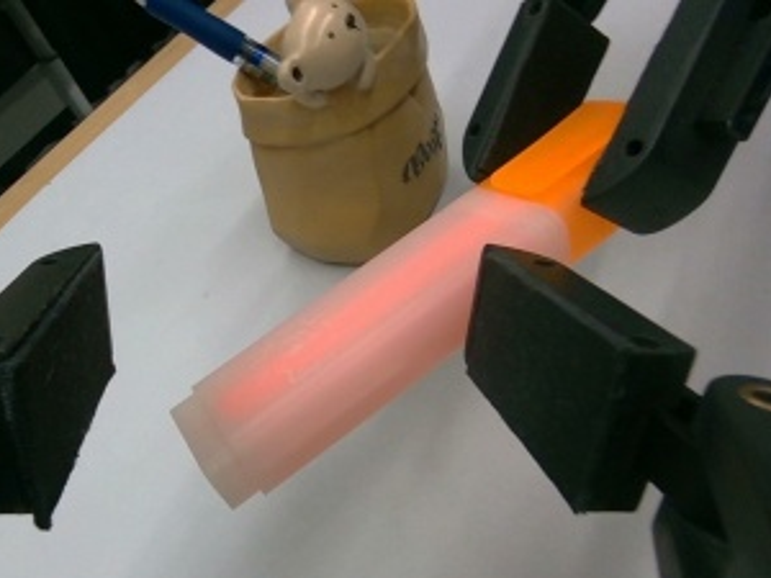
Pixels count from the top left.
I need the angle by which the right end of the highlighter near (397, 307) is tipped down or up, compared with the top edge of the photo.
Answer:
40° up
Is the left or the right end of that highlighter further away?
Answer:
the right end
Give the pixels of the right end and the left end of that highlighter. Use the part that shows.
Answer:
(630, 113) and (201, 470)
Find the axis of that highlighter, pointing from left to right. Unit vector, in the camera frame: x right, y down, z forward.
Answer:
x=0.74, y=-0.63, z=0.23
